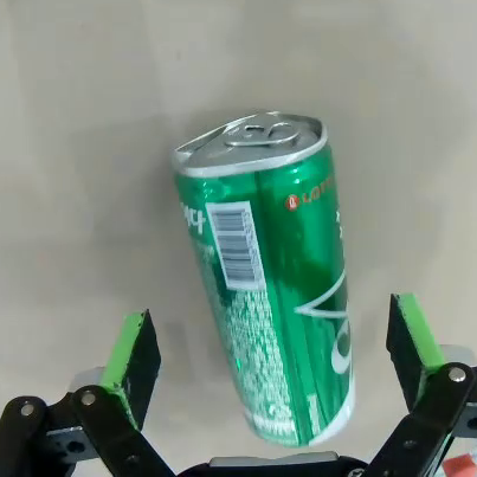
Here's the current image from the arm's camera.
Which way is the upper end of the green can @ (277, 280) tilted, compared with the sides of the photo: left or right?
Left.
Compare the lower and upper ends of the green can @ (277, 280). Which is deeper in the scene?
Lower.
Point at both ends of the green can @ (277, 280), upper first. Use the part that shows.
(249, 115) and (303, 446)
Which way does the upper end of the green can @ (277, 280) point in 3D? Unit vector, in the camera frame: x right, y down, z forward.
(-0.18, -0.87, -0.45)
